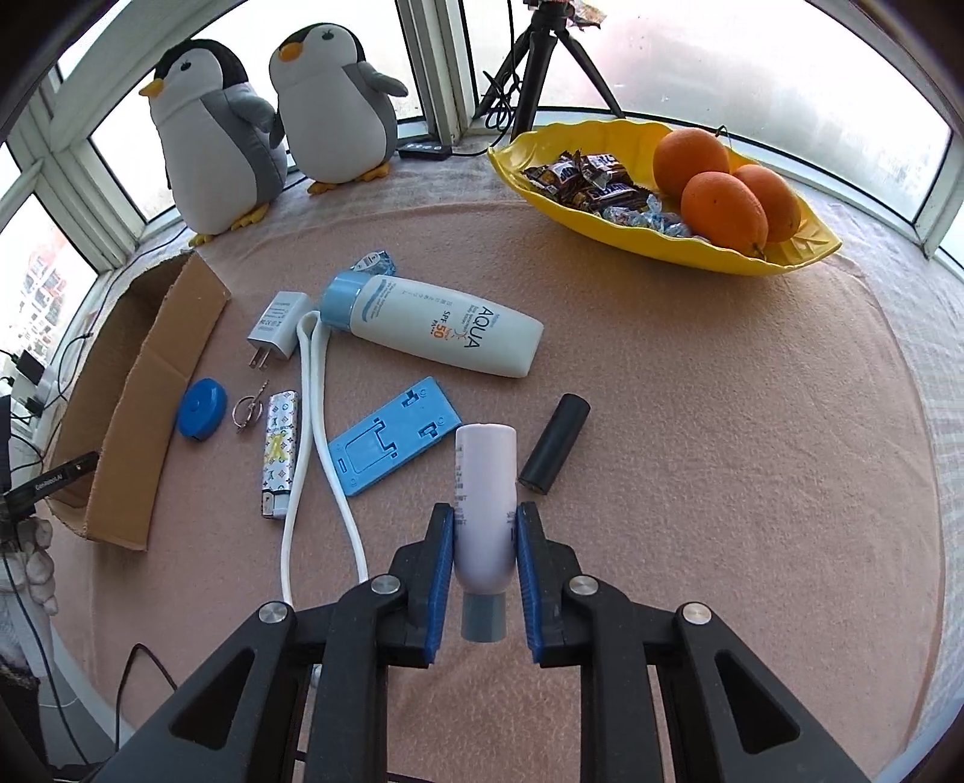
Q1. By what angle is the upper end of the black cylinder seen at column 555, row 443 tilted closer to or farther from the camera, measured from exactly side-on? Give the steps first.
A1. Ends: upper column 580, row 397; lower column 530, row 489
Axis, lower to upper (right, down, forward): (0.52, -0.78, 0.35)
Result: 20 deg farther

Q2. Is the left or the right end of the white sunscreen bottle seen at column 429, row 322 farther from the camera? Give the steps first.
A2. Ends: left column 321, row 297; right column 536, row 352
Axis, right to left (right, down, forward): (-0.93, -0.30, 0.20)
Result: left

